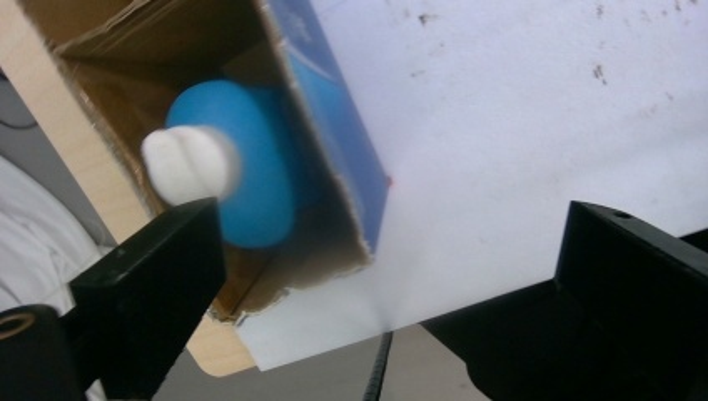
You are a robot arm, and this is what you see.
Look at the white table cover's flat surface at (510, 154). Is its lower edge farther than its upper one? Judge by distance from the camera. Yes.
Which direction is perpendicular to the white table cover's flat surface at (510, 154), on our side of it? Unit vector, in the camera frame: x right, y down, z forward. x=-0.11, y=0.29, z=-0.95
